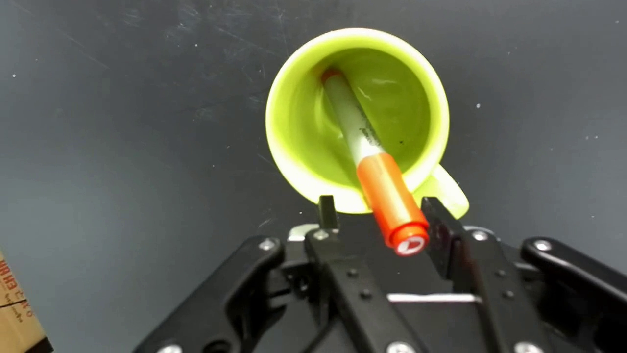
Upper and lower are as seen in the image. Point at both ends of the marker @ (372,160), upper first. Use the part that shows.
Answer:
(328,69) and (416,253)
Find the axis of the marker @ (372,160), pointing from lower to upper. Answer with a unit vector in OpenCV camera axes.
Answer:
x=-0.20, y=-0.68, z=0.71
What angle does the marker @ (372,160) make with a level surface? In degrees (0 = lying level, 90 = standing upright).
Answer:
53 deg.
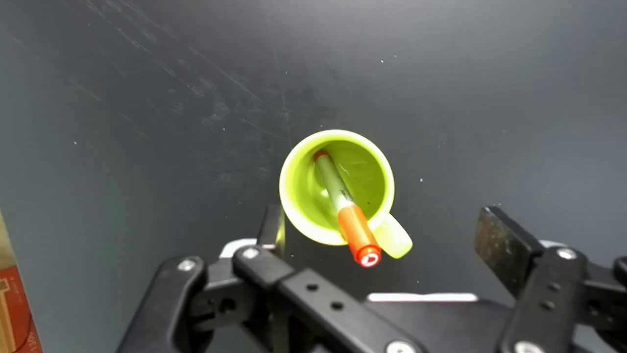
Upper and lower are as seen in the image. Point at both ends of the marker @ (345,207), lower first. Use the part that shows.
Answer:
(372,266) and (319,150)
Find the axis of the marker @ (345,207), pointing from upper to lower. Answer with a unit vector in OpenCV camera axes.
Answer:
x=0.20, y=0.53, z=-0.82
